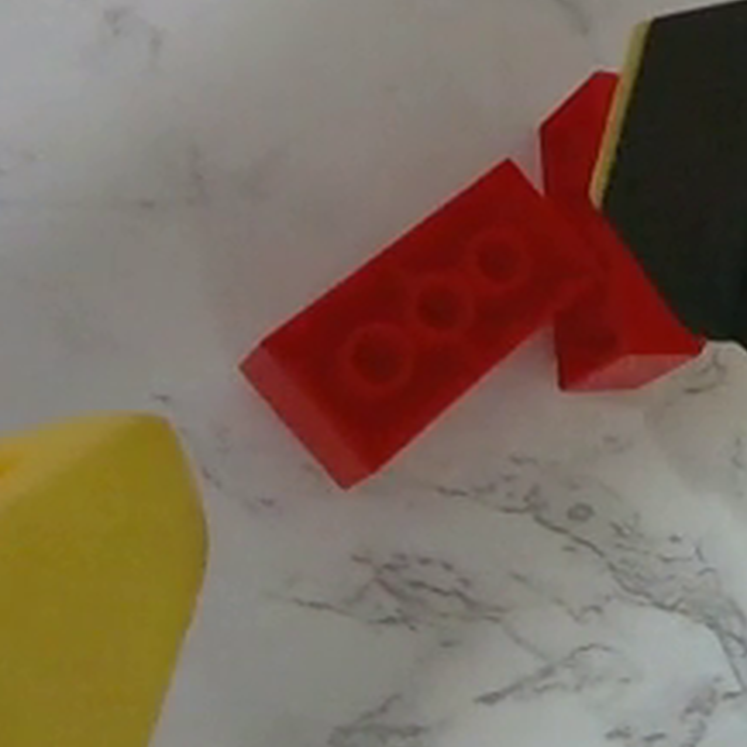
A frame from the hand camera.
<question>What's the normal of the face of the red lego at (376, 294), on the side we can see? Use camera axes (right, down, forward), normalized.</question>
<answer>(0.35, -0.13, -0.93)</answer>
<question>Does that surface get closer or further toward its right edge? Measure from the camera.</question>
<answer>further</answer>
